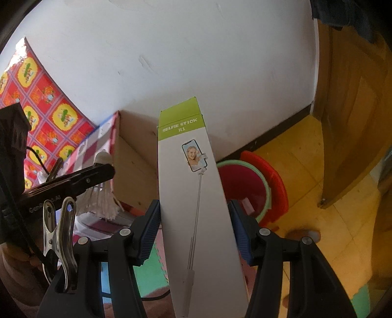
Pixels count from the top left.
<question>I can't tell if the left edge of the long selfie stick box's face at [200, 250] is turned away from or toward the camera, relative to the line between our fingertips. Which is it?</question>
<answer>Away</answer>
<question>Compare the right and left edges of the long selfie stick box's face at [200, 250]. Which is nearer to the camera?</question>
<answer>Right</answer>
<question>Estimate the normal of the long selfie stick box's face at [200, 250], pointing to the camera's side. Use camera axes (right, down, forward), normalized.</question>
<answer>(-0.24, -0.63, -0.74)</answer>
